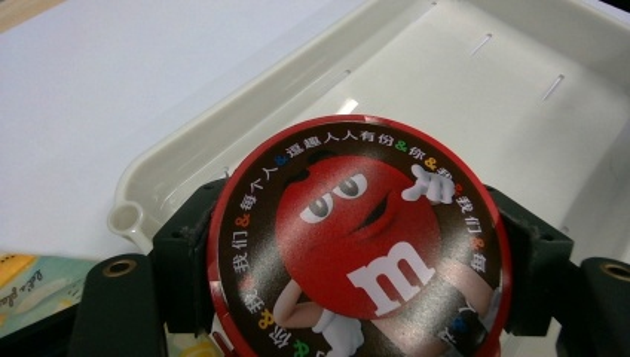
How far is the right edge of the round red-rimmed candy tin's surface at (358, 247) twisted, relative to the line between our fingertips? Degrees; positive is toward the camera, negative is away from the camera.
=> -2
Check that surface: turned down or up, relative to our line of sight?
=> Up
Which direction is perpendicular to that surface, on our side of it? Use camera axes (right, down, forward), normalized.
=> [0.04, -0.36, -0.93]
